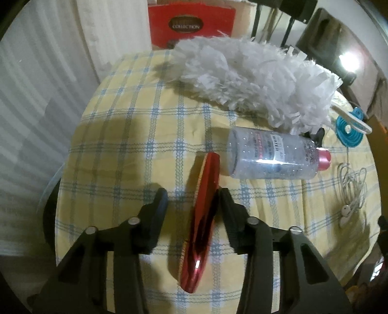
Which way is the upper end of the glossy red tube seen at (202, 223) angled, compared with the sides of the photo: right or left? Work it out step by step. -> Ends: upper (213, 152); lower (187, 292)
Result: Right.
